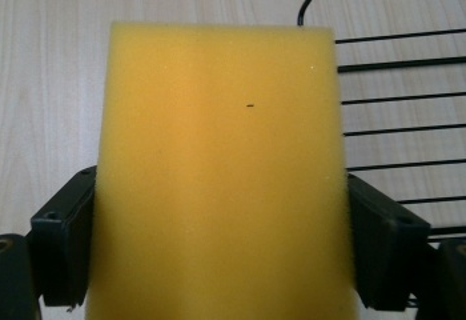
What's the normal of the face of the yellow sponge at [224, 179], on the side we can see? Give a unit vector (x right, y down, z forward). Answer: x=0.16, y=-0.17, z=-0.97
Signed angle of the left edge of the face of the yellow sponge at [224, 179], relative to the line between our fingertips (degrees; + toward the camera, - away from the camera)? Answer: -1
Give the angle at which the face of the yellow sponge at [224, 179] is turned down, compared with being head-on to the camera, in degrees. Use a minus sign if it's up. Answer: -6
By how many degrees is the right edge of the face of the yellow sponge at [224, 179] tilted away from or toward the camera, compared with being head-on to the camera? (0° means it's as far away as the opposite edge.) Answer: 8° away
